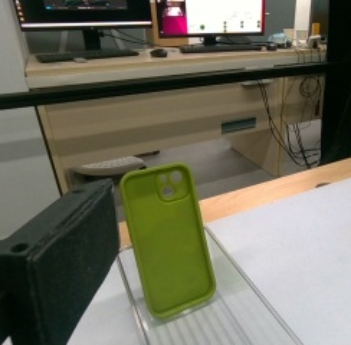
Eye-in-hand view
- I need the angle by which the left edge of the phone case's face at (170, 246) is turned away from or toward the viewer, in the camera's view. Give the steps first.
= Normal (right, down, forward): (0.24, -0.04, -0.97)
Result: Toward the viewer by 14°
